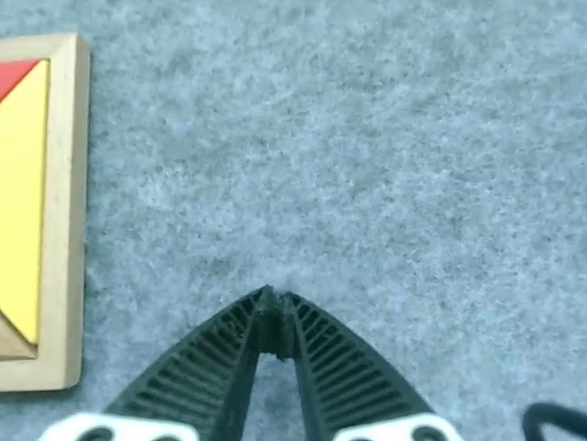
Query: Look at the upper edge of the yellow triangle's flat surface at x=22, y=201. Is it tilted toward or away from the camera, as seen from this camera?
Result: Away
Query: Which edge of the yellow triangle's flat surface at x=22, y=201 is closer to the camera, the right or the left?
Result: Right
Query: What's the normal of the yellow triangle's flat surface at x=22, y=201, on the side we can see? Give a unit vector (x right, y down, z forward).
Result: (-0.08, -0.15, -0.99)
